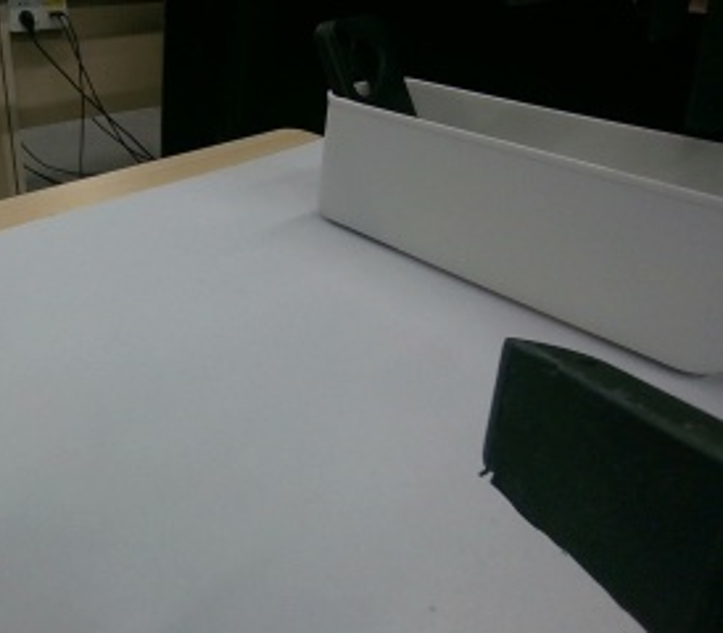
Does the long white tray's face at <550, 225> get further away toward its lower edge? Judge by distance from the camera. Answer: yes
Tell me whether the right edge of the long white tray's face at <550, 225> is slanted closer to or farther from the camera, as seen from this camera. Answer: closer
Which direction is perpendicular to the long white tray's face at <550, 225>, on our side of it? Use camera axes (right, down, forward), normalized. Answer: (-0.55, 0.40, -0.73)
